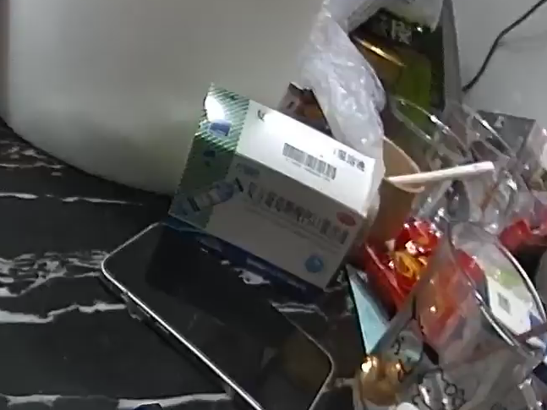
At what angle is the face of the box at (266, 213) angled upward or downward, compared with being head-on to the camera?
31° downward.
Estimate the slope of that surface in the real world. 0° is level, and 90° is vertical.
90°.
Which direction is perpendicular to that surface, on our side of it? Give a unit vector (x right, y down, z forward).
(-0.07, 0.50, -0.87)
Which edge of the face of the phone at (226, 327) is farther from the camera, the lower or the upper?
The upper edge.
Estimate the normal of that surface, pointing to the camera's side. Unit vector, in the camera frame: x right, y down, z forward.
(0.42, -0.77, -0.48)
